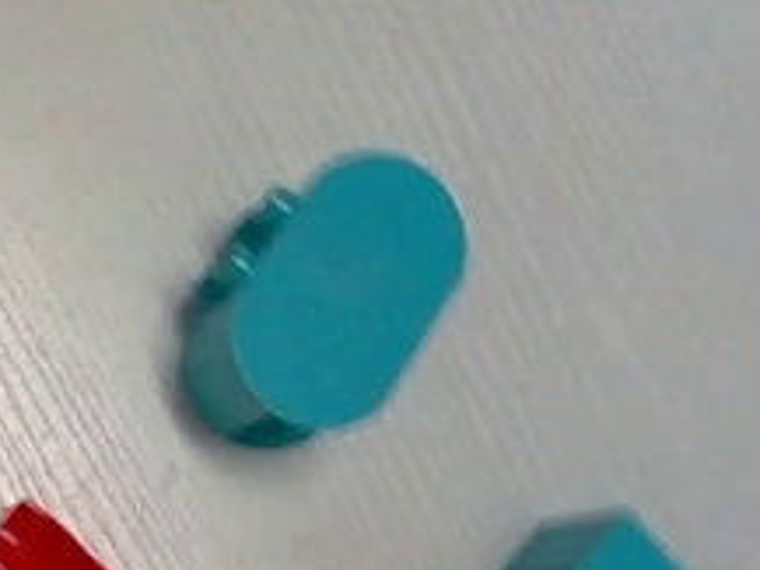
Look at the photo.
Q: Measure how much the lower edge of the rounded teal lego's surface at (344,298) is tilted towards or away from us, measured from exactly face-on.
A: 15° towards
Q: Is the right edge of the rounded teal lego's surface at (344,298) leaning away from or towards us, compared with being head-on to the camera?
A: away
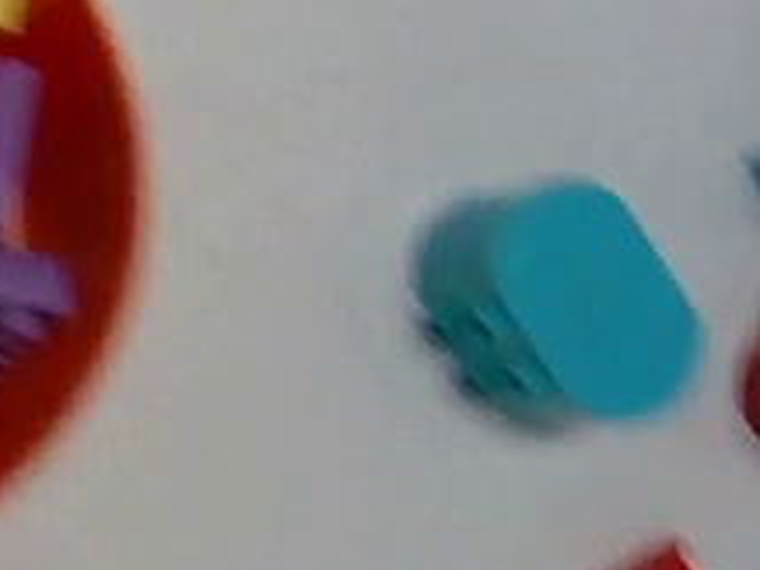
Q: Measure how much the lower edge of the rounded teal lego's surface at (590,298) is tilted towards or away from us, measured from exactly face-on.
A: 3° towards
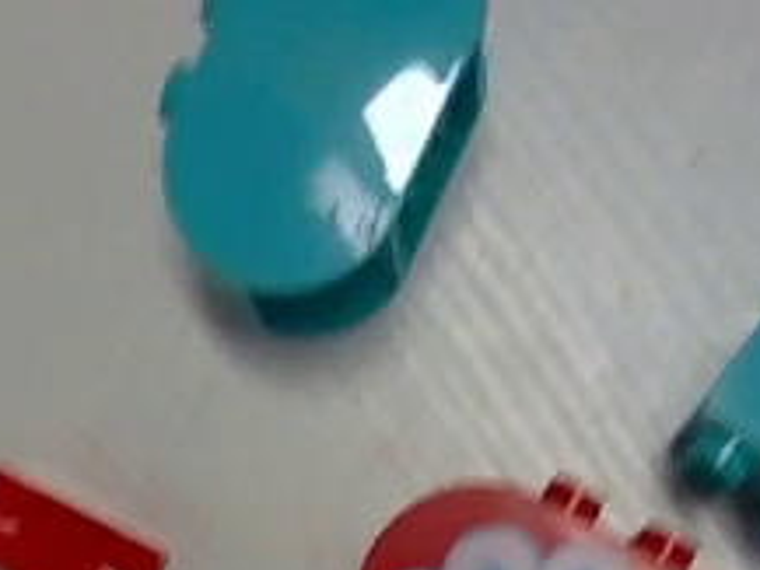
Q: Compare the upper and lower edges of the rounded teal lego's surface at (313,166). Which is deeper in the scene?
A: upper
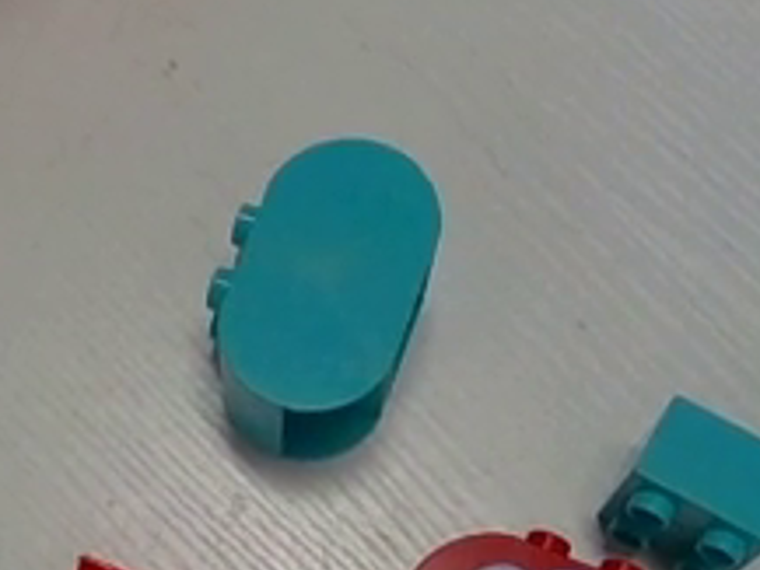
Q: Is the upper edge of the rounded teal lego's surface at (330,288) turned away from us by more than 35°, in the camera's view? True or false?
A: false
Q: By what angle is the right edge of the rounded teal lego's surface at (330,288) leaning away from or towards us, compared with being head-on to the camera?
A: 2° away
